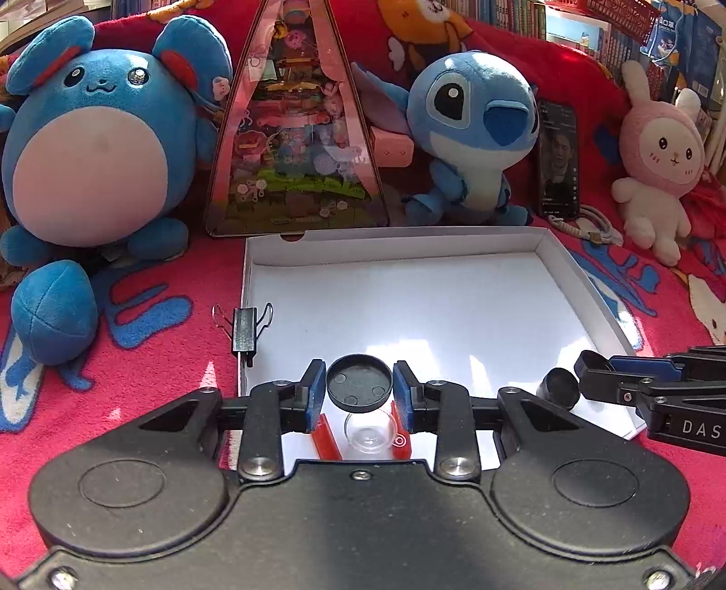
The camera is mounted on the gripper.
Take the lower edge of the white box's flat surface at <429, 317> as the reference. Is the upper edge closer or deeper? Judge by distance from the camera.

Deeper

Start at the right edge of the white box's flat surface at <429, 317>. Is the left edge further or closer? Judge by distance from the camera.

Closer

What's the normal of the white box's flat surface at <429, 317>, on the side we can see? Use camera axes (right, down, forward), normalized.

(0.12, -0.65, -0.75)

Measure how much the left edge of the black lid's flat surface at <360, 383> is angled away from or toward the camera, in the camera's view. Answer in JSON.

{"direction": "toward", "degrees": 1}

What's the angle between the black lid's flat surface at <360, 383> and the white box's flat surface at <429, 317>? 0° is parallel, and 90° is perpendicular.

6°

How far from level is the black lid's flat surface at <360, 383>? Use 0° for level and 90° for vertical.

5°

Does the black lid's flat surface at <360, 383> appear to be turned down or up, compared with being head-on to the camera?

Up

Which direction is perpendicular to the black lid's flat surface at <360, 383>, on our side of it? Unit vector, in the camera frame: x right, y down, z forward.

(0.02, -0.64, -0.77)

